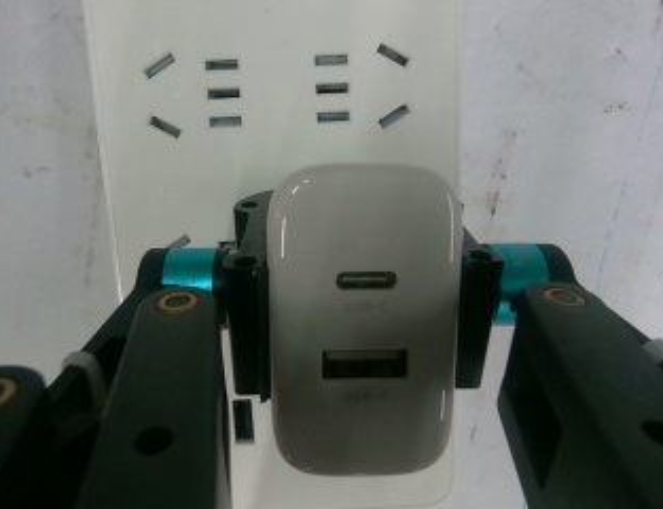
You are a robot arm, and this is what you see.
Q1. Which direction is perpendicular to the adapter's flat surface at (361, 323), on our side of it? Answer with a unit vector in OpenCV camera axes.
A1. (0.04, 0.16, -0.99)

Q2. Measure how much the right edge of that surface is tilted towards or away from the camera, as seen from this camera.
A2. 6° away.

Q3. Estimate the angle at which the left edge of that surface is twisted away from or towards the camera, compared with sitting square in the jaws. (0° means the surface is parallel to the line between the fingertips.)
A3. 1° away.

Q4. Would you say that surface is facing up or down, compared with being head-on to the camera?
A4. Down.

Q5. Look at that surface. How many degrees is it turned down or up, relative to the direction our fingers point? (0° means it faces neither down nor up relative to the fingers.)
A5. 9° up.

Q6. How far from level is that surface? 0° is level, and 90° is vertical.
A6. 1°.

